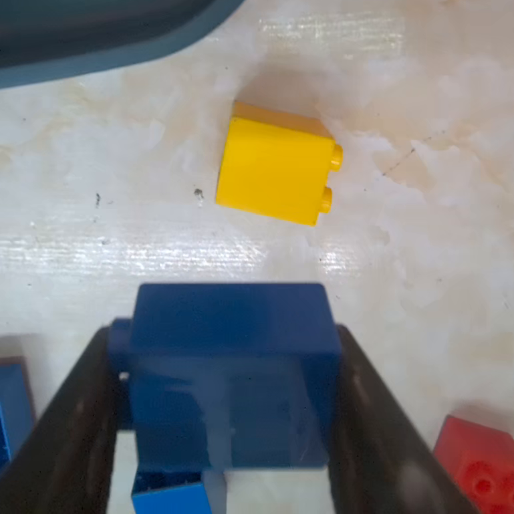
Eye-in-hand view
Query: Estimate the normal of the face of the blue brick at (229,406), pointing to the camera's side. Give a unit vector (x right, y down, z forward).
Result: (0.10, 0.59, -0.80)
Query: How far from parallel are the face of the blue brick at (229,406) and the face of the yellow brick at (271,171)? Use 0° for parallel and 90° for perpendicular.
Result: 11°
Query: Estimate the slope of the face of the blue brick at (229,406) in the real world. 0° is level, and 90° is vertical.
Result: 10°
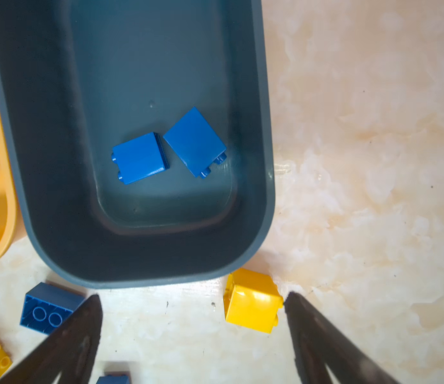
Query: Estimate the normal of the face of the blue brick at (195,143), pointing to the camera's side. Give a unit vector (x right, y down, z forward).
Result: (0.07, 0.16, -0.98)
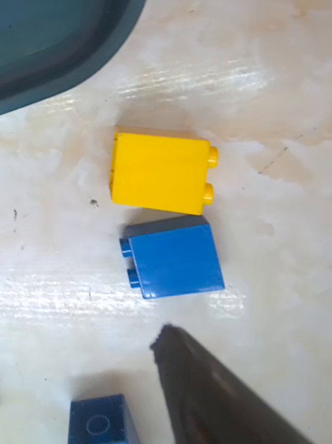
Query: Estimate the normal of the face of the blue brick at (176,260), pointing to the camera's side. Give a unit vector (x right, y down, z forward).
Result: (0.15, 0.28, -0.95)
